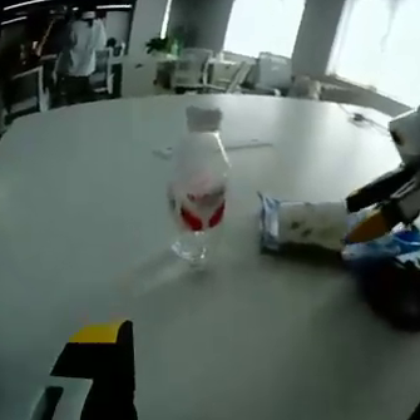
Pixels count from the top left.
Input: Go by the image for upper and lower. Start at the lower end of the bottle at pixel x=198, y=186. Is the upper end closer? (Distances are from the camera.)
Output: yes
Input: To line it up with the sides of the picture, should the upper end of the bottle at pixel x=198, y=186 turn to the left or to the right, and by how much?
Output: turn it 5° left
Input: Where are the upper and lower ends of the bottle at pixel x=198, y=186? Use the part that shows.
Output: x=208, y=108 and x=194, y=265
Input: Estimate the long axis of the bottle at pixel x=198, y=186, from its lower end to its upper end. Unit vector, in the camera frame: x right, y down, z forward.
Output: x=0.09, y=-0.90, z=-0.43
